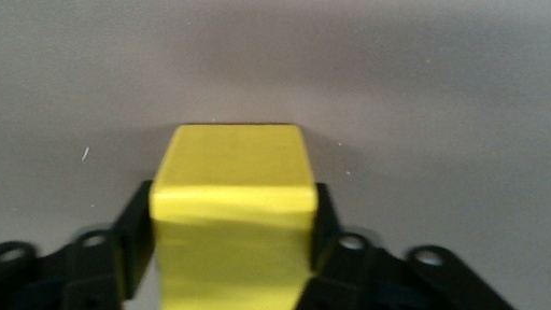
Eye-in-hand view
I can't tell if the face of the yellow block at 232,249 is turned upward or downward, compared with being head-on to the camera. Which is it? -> downward
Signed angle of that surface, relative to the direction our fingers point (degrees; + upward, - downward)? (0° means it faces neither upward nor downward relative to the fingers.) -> -6
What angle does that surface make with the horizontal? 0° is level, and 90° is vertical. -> 3 degrees
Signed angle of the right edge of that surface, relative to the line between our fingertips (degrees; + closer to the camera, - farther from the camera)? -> -2
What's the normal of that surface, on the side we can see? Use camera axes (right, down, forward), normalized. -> [0.06, 0.44, -0.90]
